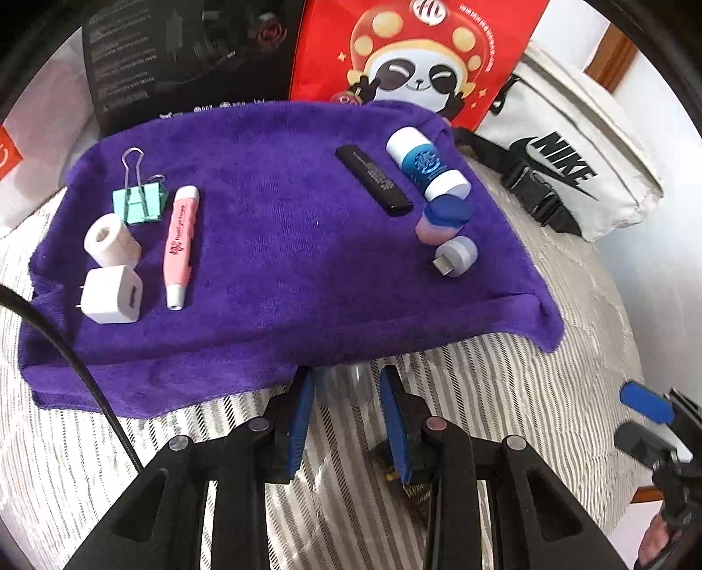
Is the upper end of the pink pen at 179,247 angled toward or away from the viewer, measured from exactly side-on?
away from the viewer
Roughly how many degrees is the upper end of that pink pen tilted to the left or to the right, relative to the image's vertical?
6 deg to the right
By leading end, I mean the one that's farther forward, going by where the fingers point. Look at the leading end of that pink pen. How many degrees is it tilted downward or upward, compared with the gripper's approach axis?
55 deg upward
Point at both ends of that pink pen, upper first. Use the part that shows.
189,185 and 175,310
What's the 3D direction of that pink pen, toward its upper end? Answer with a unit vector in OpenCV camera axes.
(-0.22, -0.90, 0.38)
